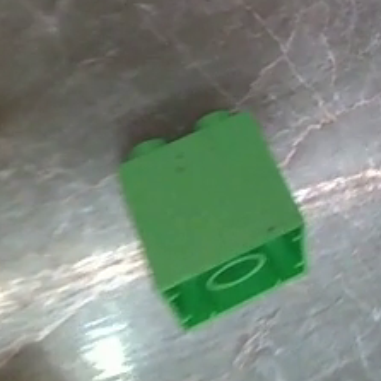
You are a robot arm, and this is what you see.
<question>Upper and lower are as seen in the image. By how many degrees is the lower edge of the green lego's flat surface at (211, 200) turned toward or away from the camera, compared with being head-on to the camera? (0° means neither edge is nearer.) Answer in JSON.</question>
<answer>{"direction": "toward", "degrees": 21}</answer>
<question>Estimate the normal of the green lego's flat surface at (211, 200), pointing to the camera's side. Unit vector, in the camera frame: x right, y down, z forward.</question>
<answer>x=-0.16, y=-0.37, z=-0.91</answer>
